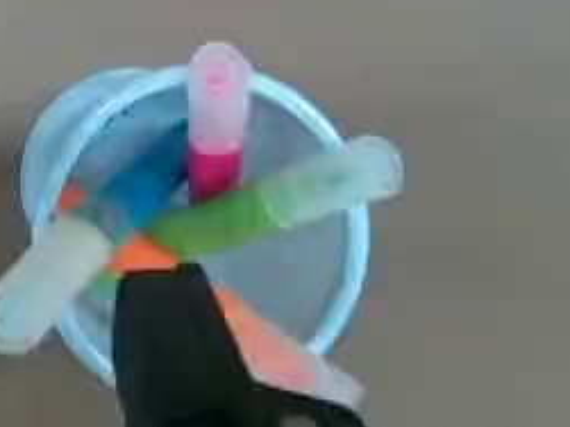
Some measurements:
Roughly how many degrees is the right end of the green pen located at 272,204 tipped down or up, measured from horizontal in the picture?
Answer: 21° up
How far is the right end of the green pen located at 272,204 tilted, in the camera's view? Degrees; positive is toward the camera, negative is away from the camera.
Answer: 29
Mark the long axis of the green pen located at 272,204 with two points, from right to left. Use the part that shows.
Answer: 400,156 and 149,250
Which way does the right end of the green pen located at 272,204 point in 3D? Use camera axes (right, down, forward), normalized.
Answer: x=0.83, y=-0.33, z=-0.46
